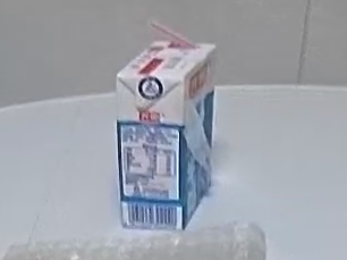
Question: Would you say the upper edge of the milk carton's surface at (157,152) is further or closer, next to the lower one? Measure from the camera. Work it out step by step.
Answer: Normal (right, down, forward): (-0.29, 0.41, -0.87)
Result: Closer.

